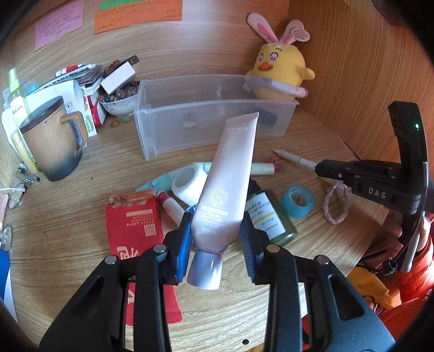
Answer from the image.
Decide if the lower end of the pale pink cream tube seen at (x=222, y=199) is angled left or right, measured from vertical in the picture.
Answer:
Left.
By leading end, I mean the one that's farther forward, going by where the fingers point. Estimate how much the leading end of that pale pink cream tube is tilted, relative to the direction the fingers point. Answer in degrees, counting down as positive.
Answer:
-45
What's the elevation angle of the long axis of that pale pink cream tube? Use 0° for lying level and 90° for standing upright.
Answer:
14 degrees.
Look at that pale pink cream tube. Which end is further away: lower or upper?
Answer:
The upper end.
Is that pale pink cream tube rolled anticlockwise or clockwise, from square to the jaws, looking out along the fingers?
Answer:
Clockwise.
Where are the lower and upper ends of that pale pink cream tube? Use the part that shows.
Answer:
(x=199, y=287) and (x=243, y=109)
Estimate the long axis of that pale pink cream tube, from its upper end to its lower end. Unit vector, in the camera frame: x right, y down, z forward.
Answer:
x=-0.24, y=0.85, z=-0.47
